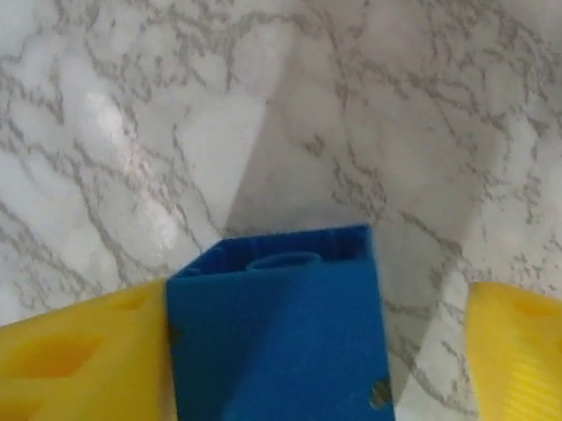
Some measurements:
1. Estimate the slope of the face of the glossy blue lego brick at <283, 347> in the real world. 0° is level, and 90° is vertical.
5°
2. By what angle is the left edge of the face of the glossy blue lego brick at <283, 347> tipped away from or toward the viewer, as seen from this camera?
Away from the viewer by 8°
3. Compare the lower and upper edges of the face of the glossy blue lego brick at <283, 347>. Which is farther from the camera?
The lower edge
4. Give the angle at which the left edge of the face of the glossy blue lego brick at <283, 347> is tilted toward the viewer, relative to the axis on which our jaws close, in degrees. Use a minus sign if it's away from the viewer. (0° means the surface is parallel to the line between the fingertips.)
-2
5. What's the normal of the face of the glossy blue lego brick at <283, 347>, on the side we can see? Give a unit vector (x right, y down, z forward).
[-0.13, 0.21, -0.97]
